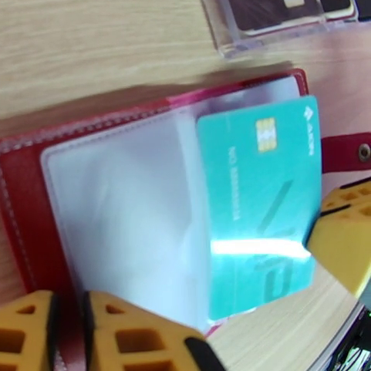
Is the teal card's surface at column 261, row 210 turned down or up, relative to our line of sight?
Down.
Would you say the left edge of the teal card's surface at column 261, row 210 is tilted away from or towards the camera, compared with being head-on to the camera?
Towards.
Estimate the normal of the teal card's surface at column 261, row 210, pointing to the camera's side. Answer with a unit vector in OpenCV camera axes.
(0.23, 0.22, -0.95)
